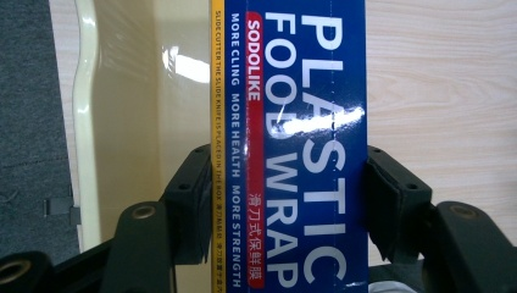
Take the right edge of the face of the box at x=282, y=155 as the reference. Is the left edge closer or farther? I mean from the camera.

Closer

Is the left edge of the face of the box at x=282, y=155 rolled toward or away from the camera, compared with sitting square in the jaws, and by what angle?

Toward the camera by 6 deg

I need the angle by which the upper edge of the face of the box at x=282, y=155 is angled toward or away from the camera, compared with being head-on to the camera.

0 deg

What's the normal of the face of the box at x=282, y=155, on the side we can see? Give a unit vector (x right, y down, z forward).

(0.10, -0.04, -0.99)

